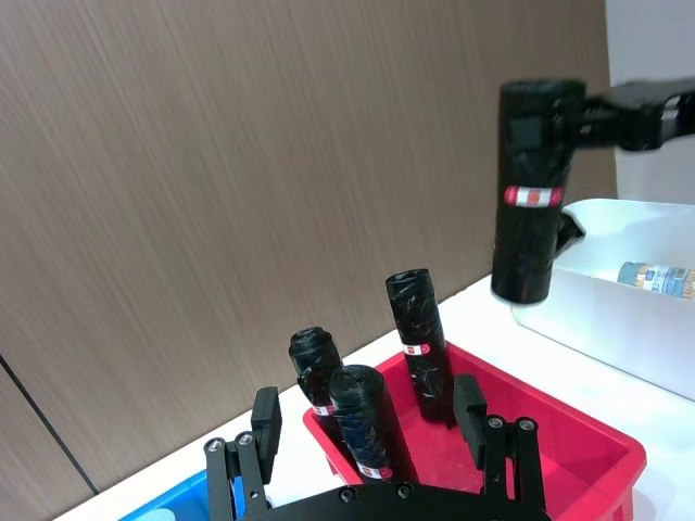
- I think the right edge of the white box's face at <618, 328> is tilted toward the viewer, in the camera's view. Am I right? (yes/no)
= yes
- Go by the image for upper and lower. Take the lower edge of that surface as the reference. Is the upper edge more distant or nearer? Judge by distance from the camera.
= nearer
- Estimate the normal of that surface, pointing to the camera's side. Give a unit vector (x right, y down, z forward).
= [-0.83, 0.48, -0.29]
